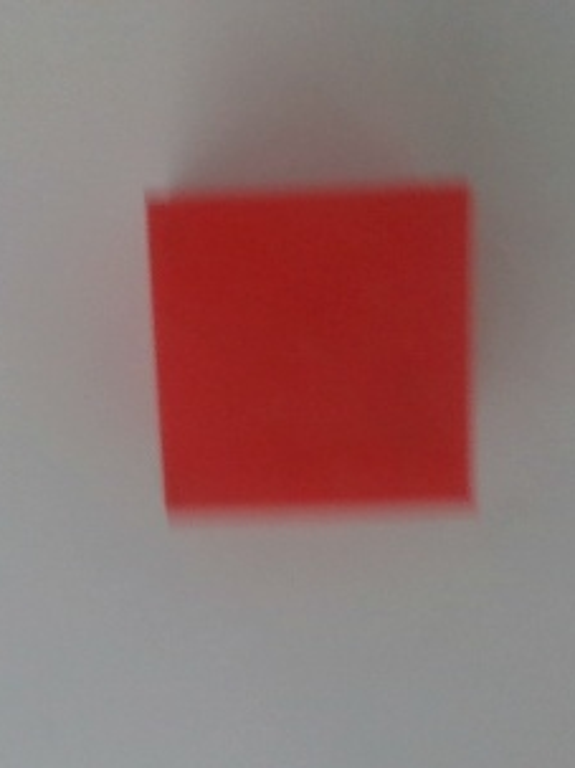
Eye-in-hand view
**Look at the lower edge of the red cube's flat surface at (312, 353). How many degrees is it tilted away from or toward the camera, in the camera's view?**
4° away from the camera

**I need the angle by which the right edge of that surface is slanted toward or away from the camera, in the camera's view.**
2° away from the camera

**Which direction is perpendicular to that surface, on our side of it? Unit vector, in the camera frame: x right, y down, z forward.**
x=0.02, y=0.10, z=-0.99

